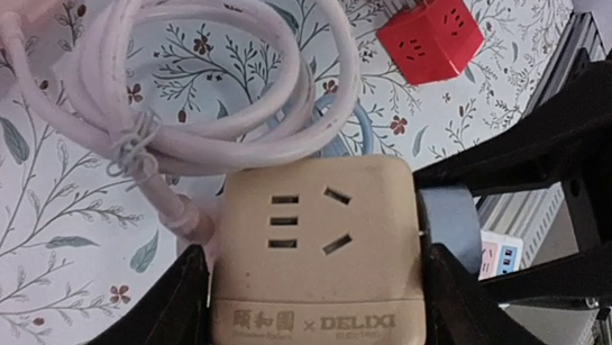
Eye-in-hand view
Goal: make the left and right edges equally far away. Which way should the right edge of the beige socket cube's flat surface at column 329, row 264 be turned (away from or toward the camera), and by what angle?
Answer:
turn it away from the camera by 5 degrees
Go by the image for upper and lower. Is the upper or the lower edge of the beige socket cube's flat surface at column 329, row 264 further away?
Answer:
the upper edge
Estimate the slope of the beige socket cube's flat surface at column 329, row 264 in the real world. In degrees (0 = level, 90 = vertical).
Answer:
48 degrees
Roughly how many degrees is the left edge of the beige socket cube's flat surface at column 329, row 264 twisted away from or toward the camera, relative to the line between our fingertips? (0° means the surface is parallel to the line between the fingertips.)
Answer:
away from the camera by 7 degrees
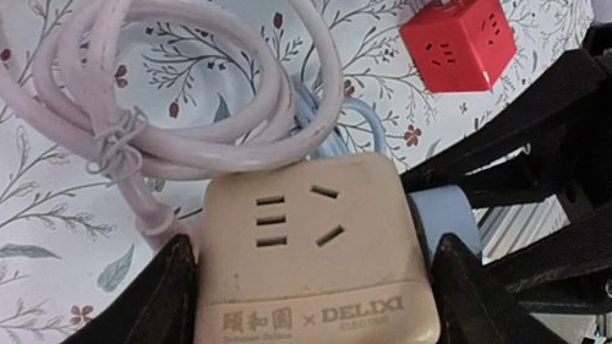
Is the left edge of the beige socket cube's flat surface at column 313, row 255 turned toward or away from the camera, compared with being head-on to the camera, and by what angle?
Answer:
away from the camera by 7 degrees
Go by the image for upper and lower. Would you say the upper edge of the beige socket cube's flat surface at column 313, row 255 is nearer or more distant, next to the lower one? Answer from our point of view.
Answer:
more distant
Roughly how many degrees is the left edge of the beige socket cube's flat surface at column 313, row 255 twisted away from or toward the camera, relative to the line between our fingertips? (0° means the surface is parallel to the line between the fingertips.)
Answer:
away from the camera by 6 degrees
